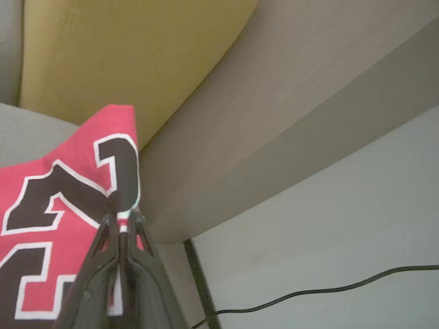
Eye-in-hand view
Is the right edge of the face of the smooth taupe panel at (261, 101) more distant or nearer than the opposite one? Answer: Nearer.
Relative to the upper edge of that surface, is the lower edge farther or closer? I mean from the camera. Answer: Closer.
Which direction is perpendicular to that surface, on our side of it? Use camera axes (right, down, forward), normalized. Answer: (-0.62, -0.13, -0.77)
